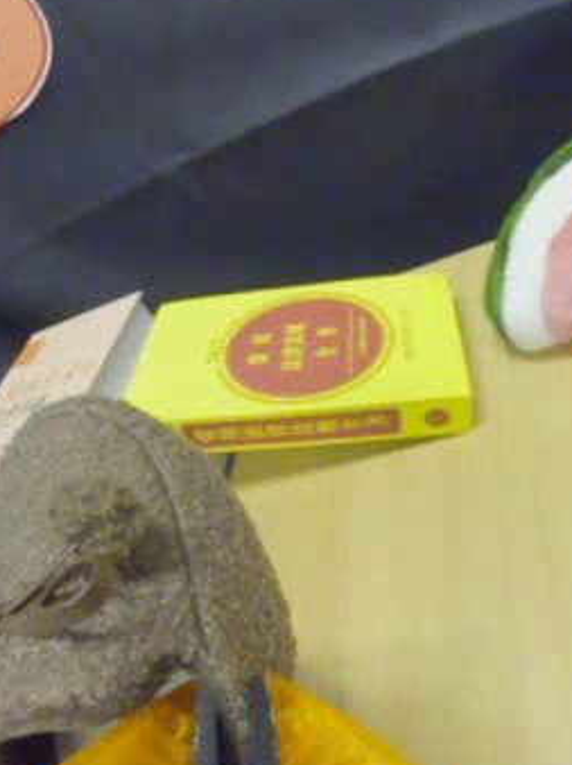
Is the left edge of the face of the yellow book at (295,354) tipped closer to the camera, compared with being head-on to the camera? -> No
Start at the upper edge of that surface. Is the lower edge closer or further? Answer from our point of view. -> Closer
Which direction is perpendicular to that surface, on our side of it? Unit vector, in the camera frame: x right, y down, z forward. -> x=-0.20, y=-0.69, z=-0.69
